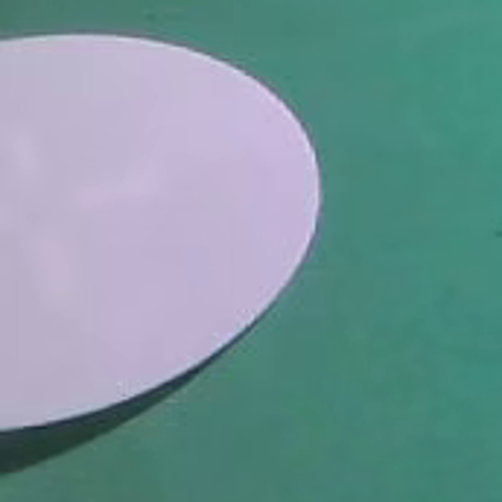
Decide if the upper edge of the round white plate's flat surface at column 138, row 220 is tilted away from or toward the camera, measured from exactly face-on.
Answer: Away.
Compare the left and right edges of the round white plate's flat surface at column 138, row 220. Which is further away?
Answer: Left.
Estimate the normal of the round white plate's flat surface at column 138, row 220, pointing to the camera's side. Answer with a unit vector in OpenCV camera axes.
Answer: (-0.17, -0.63, -0.76)
